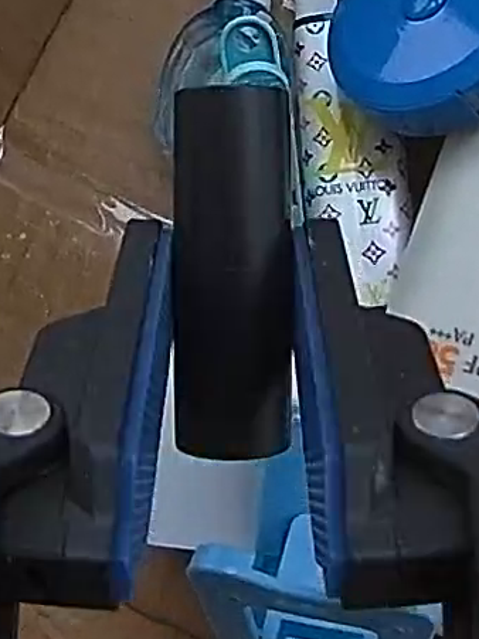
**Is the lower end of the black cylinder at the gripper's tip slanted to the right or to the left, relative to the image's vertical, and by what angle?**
0°

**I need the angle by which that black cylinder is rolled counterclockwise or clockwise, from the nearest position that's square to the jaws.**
0°

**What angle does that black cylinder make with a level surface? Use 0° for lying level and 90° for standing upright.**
17°

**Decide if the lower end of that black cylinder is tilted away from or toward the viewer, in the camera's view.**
Away

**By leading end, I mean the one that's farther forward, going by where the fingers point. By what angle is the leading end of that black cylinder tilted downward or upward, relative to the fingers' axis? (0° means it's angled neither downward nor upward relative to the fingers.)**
Up by 67°

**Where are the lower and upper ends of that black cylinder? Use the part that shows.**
<232, 459> and <230, 87>

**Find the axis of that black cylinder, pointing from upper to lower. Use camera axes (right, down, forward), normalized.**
x=0.01, y=0.98, z=0.20

